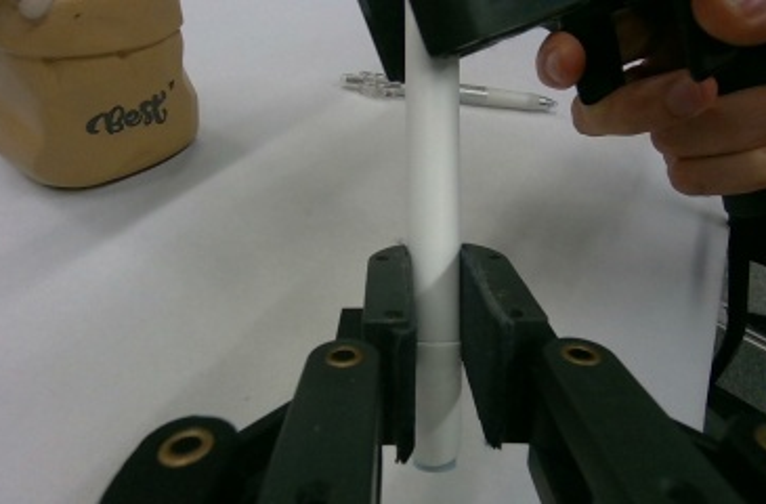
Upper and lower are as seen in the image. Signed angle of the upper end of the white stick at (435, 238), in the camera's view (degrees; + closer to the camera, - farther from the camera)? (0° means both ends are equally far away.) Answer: 4
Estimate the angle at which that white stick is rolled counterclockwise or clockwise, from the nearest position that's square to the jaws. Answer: CCW by 2 degrees
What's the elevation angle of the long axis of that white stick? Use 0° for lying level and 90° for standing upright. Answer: 45 degrees
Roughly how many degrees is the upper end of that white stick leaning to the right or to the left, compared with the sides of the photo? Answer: Left by 1 degree
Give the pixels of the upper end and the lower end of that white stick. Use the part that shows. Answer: (429, 1) and (440, 469)
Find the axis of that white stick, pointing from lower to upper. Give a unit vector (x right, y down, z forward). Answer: (-0.03, -1.00, -0.08)
